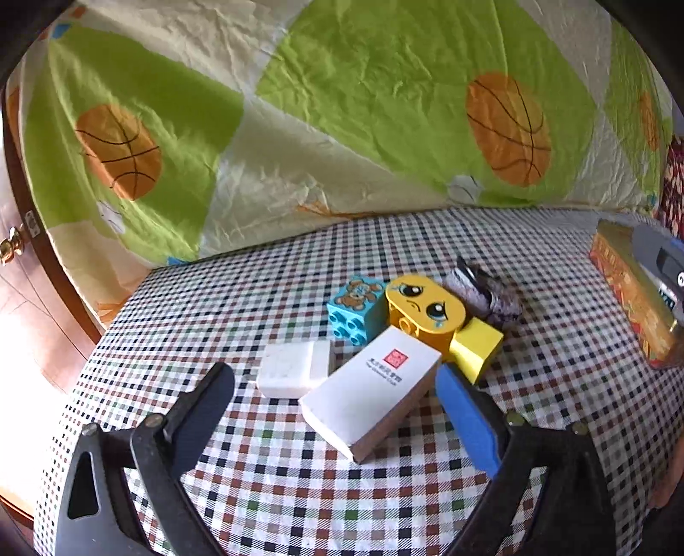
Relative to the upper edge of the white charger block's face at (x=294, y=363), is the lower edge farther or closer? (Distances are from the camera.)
closer
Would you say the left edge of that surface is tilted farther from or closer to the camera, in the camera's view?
farther
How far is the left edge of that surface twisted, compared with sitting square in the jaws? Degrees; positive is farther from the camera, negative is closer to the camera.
12
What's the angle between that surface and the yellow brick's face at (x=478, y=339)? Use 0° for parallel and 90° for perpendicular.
2 deg
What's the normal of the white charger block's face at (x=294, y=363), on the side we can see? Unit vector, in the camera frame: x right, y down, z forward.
x=-0.17, y=-0.77, z=-0.61
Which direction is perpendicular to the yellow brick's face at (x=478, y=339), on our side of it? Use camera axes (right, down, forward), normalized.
x=-0.17, y=-0.80, z=-0.58
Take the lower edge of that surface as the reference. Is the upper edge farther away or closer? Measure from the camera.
farther away
